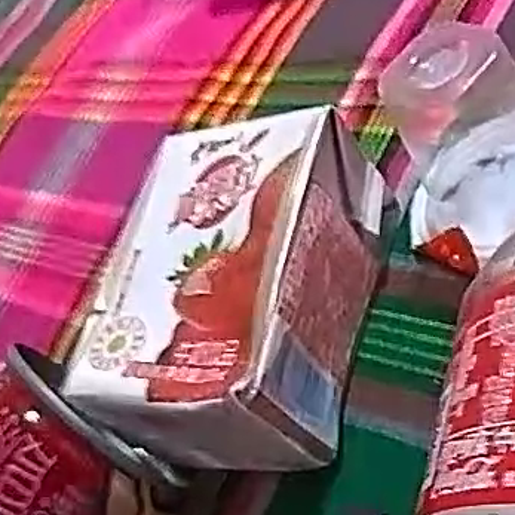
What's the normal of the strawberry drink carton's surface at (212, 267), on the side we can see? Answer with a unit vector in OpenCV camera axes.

(-0.56, -0.50, -0.66)

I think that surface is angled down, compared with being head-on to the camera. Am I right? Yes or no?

No.

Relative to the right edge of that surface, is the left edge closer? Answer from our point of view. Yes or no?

No.

